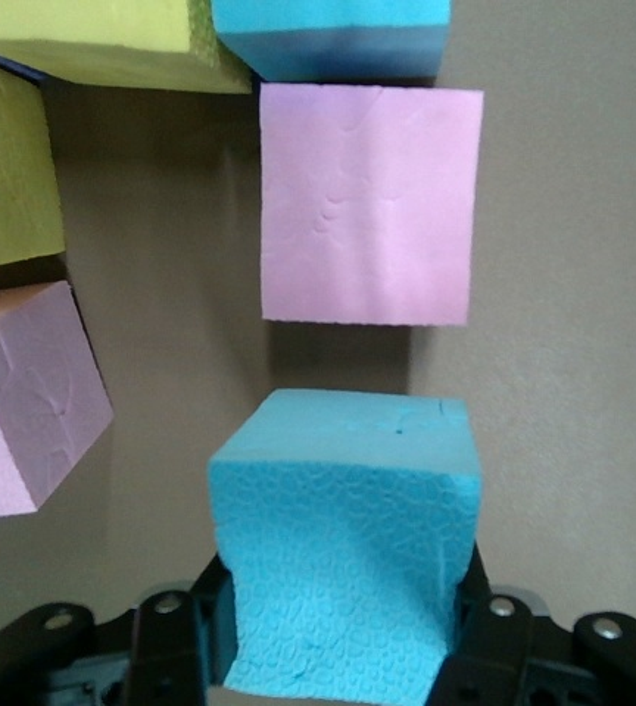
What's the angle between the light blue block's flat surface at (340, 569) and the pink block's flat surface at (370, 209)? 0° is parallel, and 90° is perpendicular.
3°.
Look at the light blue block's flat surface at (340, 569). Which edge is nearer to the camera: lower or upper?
The upper edge.
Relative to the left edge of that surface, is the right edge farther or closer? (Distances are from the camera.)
Closer.
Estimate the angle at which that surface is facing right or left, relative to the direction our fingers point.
Left by 4°.
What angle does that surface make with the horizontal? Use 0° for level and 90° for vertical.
5°.
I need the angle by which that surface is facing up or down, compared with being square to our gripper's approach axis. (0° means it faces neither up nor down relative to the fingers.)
Down by 6°.
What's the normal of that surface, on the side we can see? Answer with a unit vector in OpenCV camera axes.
(-0.18, 0.19, -0.96)
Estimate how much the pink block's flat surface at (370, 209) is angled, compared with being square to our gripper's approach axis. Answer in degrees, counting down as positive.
9
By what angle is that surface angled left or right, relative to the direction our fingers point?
Left by 3°.
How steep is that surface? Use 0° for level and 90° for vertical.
2°.
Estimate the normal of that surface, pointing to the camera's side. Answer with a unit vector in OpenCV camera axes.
(-0.17, 0.23, -0.96)
